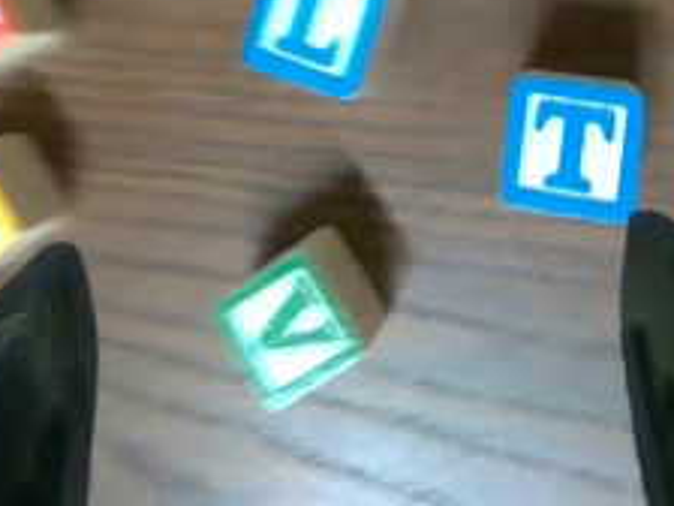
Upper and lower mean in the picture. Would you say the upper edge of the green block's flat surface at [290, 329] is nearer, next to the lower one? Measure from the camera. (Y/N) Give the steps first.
Normal (right, down, forward): x=-0.25, y=0.23, z=-0.94
Result: Y

